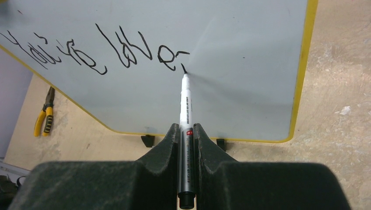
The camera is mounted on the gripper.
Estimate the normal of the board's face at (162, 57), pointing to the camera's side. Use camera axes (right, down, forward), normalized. x=-0.24, y=0.81, z=-0.53
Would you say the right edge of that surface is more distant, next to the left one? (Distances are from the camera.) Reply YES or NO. NO
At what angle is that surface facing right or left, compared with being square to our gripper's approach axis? left by 13°
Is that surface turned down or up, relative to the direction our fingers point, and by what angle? down by 11°
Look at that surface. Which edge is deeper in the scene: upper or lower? the lower edge
